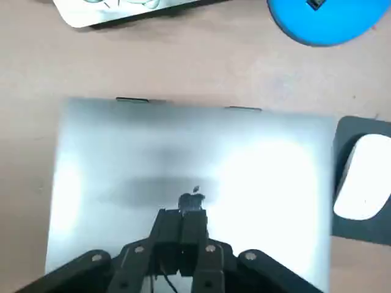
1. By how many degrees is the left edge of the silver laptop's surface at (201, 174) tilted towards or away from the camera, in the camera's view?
0 degrees
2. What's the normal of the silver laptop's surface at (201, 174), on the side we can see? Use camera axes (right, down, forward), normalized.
[-0.02, -0.13, -0.99]
